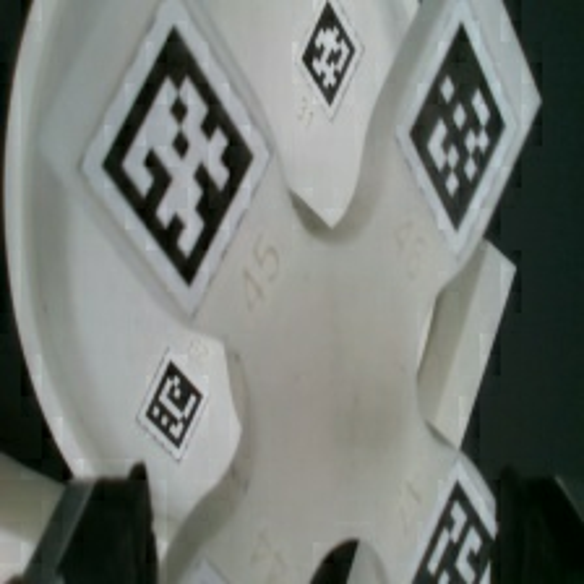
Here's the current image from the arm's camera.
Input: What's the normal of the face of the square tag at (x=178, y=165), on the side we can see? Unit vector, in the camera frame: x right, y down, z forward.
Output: (0.31, 0.18, -0.93)
